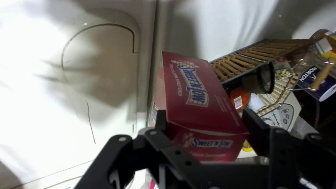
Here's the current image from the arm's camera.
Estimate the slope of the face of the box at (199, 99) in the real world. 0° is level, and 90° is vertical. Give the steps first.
Normal (right, down, forward): x=0.20, y=-0.81, z=-0.55
Up: x=0.45, y=0.65, z=-0.61
Result: 84°.
